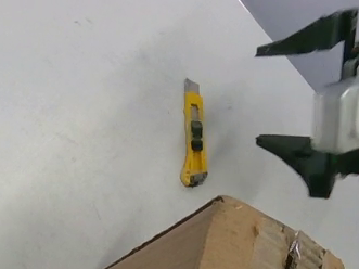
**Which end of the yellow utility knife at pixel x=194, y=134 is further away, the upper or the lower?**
The upper end.

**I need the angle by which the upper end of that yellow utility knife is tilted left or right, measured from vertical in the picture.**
Left by 2°.

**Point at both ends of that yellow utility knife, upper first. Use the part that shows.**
x=192, y=79 and x=196, y=186

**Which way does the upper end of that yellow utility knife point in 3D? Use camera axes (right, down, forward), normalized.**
(-0.03, -0.80, 0.60)

